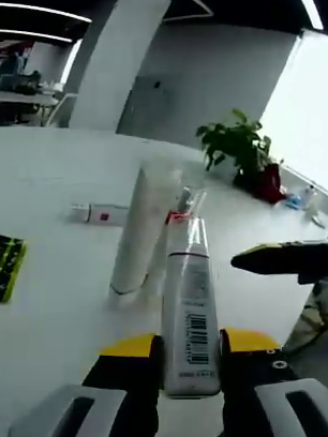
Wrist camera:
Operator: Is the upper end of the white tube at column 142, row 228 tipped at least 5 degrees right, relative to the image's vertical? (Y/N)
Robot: Y
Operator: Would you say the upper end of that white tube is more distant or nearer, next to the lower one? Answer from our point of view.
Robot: nearer
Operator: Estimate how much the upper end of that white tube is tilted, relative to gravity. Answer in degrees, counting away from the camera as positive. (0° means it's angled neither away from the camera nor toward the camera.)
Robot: 3
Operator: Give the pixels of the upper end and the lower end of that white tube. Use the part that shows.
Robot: column 166, row 159 and column 121, row 297
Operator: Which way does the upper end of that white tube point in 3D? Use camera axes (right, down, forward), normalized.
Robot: (0.32, -0.86, -0.40)
